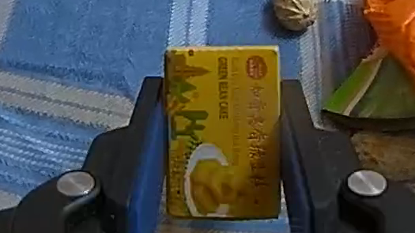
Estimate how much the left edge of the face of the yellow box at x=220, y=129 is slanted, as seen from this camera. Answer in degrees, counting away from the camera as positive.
3
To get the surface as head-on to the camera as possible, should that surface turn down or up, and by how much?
turn it 3 degrees up
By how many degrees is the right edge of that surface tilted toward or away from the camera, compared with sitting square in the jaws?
3 degrees toward the camera
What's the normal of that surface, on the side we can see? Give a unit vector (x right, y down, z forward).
x=-0.07, y=0.03, z=-1.00
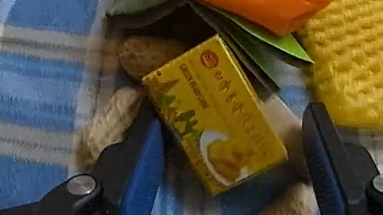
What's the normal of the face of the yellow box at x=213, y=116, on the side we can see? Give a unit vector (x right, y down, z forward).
x=-0.16, y=0.17, z=-0.97
